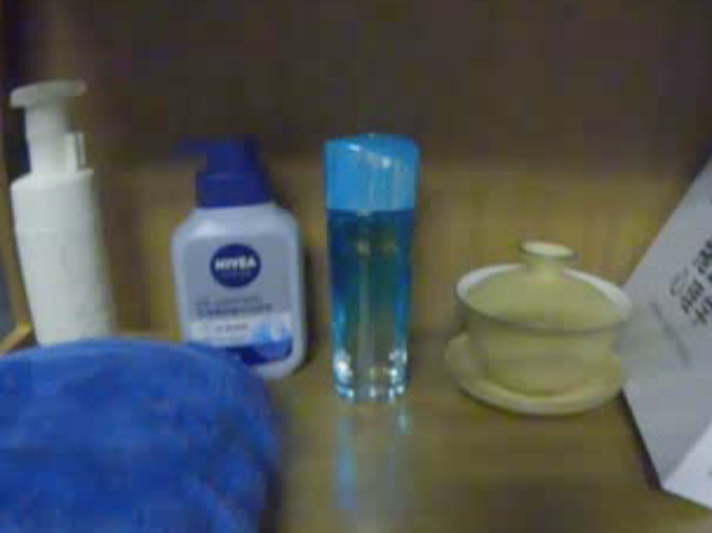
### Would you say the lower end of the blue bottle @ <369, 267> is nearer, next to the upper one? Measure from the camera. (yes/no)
no

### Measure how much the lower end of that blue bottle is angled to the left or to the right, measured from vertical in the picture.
0°

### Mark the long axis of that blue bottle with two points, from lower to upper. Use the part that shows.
<372, 400> and <371, 134>

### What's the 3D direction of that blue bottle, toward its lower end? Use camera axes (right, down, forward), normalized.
(0.03, 0.91, 0.42)

